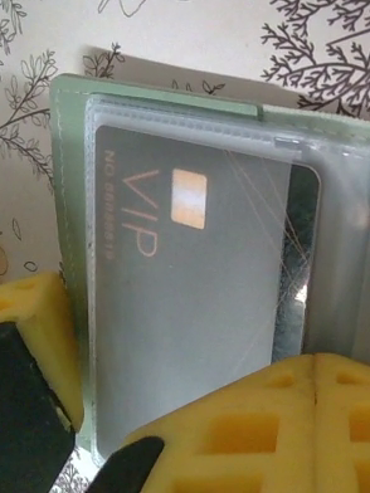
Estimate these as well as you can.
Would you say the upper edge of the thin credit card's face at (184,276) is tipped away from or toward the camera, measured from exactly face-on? toward the camera
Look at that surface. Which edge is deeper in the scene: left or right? the left edge
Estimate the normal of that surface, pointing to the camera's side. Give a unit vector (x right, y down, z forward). [-0.65, 0.27, -0.71]
